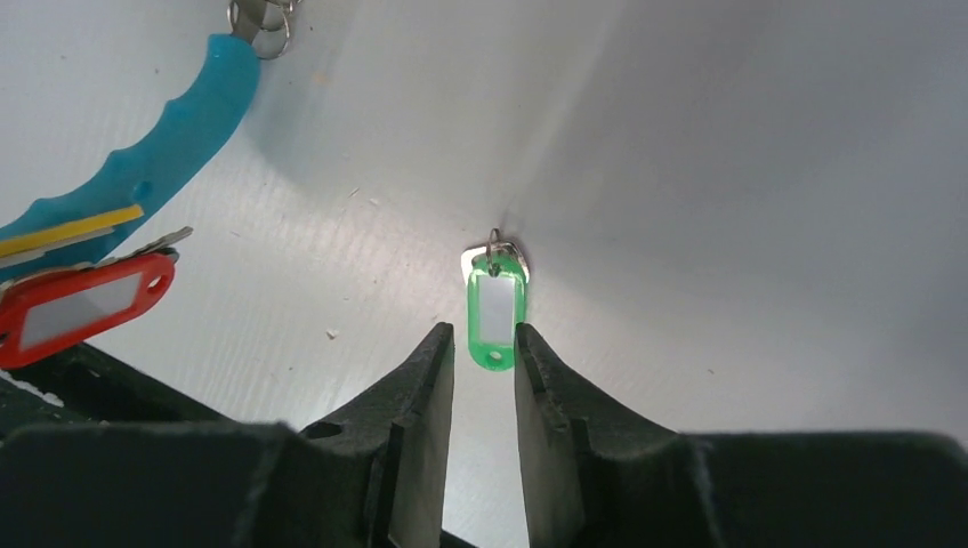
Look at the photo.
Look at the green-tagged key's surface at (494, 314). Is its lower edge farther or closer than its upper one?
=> farther
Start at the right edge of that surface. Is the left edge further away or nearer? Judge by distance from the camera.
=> further away
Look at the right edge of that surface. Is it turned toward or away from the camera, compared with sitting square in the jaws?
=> toward the camera
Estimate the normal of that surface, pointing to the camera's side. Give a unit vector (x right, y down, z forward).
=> [-0.22, 0.38, -0.90]
